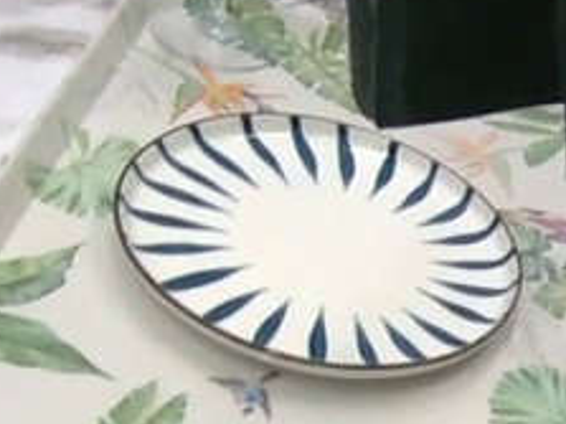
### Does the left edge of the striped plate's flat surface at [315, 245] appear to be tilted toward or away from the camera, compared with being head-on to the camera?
toward

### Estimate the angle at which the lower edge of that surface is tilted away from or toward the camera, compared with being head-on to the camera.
50 deg toward

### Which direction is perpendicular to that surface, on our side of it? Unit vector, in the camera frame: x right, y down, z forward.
x=0.14, y=-0.77, z=-0.62

